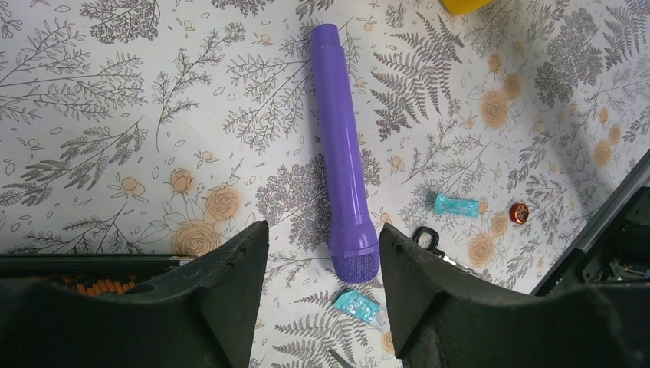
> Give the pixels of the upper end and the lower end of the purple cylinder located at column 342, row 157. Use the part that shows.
column 323, row 24 and column 359, row 282
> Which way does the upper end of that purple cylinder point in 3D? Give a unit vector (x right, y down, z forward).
(-0.14, -0.99, -0.02)
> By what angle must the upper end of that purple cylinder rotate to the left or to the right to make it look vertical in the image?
Turn it to the right by 8°
